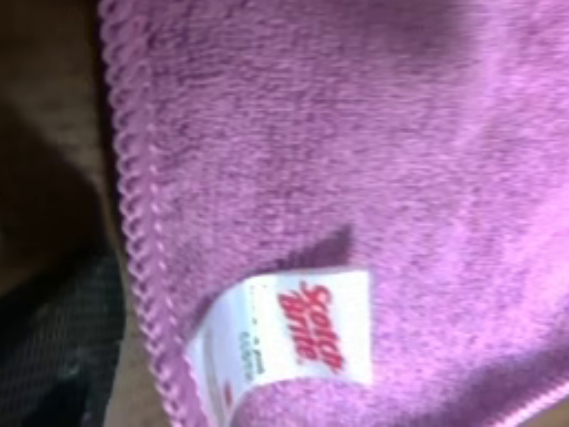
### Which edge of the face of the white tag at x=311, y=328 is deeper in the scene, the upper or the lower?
lower

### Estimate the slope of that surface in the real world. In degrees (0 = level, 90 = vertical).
10 degrees

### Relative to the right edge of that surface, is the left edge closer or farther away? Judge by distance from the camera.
closer

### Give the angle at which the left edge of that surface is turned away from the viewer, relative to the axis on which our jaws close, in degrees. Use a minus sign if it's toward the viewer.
-32

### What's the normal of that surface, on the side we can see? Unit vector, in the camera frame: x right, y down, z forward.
x=0.47, y=0.37, z=-0.80

